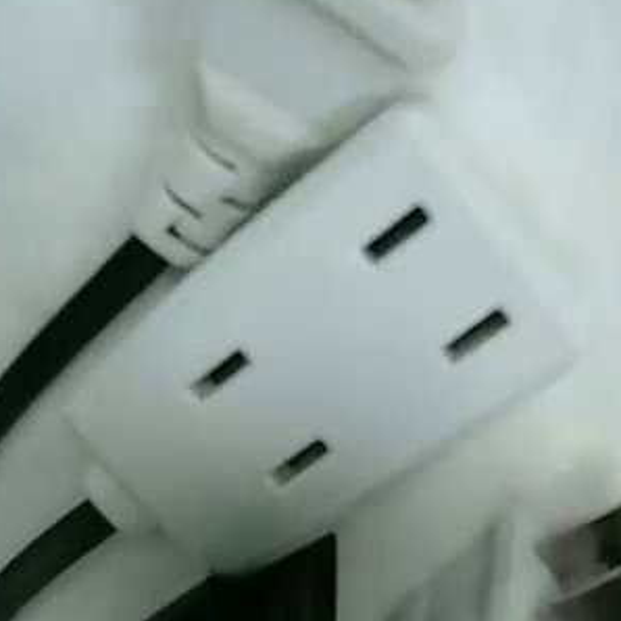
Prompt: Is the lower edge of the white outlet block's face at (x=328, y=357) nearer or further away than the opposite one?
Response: Further away

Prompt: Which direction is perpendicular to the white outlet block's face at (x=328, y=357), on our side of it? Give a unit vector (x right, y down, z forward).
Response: x=-0.13, y=0.30, z=-0.94

